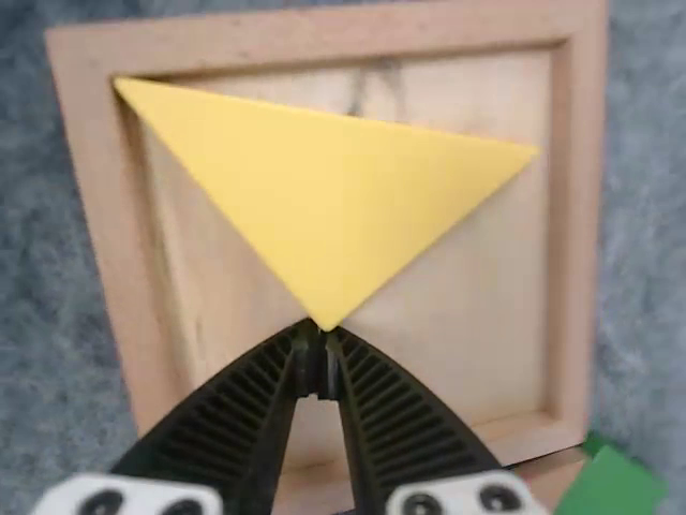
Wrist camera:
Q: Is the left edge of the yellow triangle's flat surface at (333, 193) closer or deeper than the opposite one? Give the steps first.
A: Normal (right, down, forward): (0.19, 0.23, -0.96)
Result: closer
